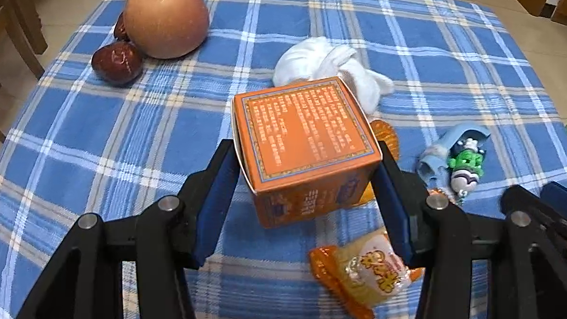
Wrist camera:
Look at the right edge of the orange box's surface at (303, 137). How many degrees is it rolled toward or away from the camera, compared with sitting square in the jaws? Away by 1 deg
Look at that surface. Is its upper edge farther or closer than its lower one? Farther
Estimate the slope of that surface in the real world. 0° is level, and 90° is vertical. 3 deg
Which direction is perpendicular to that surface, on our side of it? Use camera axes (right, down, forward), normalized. [-0.03, -0.47, -0.88]
